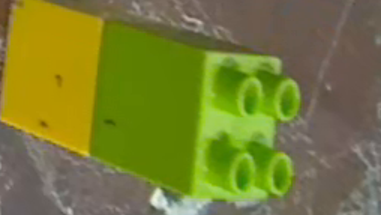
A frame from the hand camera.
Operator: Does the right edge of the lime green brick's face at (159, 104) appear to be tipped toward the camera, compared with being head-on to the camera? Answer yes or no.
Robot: Yes
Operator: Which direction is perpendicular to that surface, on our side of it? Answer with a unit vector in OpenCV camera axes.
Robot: [-0.39, 0.07, -0.92]
